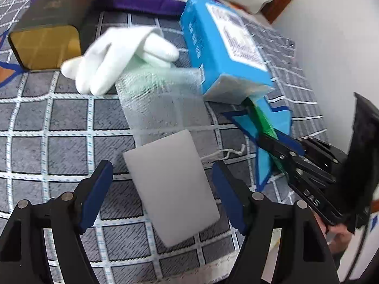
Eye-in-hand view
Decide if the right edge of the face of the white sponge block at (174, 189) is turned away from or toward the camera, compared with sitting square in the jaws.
Away from the camera
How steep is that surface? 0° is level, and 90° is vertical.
12 degrees
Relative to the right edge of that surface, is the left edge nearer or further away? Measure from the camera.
Nearer
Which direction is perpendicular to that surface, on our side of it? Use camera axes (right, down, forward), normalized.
[0.38, -0.07, -0.92]
